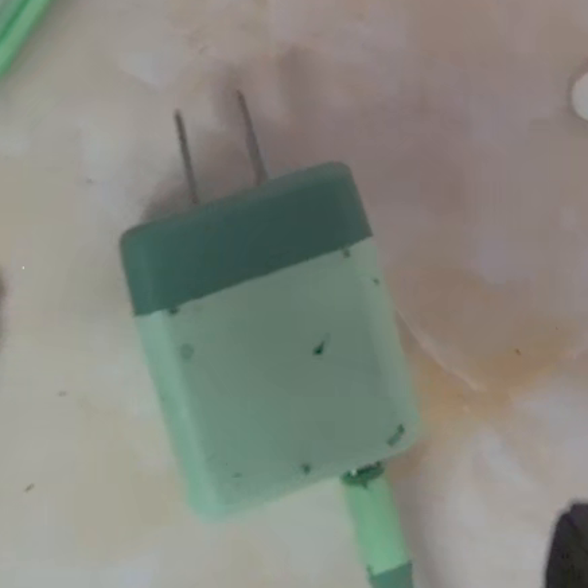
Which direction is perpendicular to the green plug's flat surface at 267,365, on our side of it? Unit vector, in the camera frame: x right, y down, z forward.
(0.14, 0.12, -0.98)
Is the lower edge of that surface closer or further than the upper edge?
Further.
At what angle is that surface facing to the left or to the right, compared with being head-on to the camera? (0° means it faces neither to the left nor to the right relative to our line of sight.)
Right by 7 deg.
